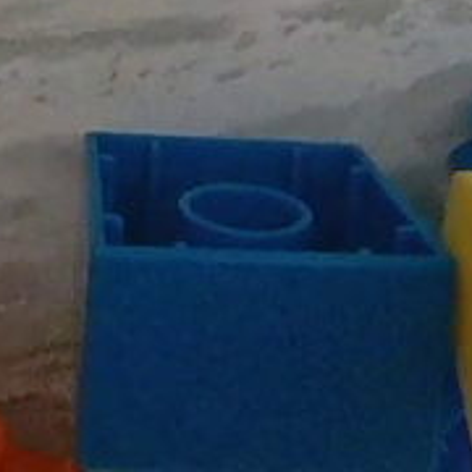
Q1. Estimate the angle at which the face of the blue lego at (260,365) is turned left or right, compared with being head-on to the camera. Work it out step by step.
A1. Normal (right, down, forward): (0.16, 0.34, -0.93)
Result: 11 deg right

